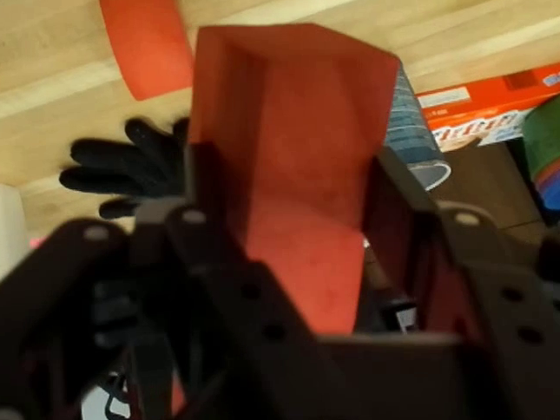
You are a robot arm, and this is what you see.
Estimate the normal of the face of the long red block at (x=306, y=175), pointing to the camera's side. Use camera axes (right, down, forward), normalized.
x=0.42, y=0.39, z=-0.82
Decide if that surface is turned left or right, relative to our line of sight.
Right
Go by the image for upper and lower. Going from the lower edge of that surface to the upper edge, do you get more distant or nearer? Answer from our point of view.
Nearer
